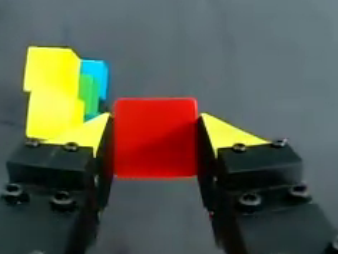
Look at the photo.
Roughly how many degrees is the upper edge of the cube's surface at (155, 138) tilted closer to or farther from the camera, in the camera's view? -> 4° closer
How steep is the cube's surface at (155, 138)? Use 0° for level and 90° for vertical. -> 4°
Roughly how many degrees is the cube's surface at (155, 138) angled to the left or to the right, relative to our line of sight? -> 0°
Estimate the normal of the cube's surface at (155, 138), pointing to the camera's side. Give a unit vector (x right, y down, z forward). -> [0.04, 0.03, -1.00]
